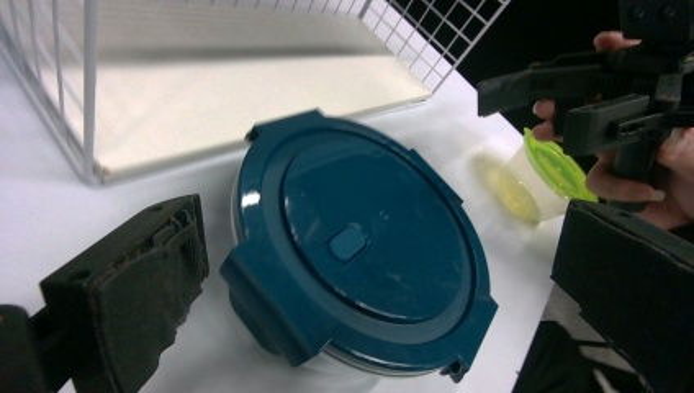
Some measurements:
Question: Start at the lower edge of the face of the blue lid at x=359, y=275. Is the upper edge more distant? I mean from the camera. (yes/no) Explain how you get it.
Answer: Normal (right, down, forward): x=0.48, y=-0.57, z=-0.67
Result: Yes

